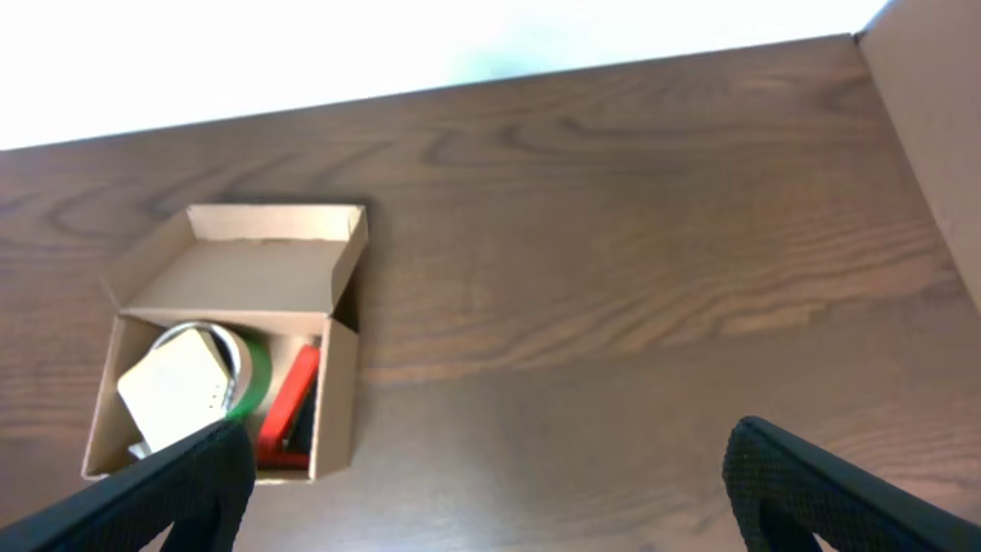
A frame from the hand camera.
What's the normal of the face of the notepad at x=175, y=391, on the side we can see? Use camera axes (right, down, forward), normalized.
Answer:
x=0.04, y=-0.30, z=-0.95
